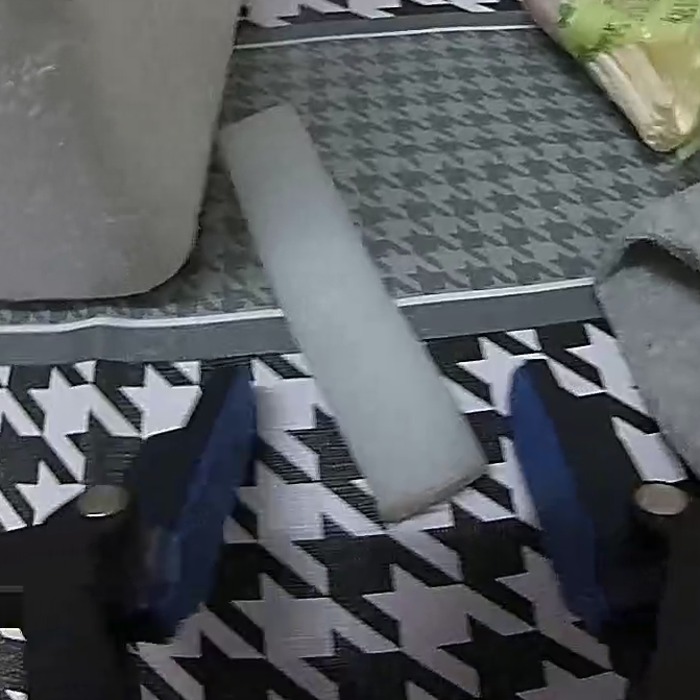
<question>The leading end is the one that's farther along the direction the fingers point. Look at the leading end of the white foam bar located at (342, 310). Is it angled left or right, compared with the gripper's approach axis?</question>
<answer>Left.</answer>
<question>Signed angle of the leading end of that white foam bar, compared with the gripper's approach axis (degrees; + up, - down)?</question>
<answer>36</answer>
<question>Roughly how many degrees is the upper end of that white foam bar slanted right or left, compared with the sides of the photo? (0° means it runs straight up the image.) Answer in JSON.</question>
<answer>{"direction": "left", "degrees": 27}</answer>
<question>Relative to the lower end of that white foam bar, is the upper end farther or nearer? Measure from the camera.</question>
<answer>Farther.</answer>
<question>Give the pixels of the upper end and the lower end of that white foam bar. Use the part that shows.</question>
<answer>(246, 116) and (443, 502)</answer>
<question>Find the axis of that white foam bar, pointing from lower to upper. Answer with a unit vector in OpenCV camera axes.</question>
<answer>[-0.41, -0.81, 0.41]</answer>
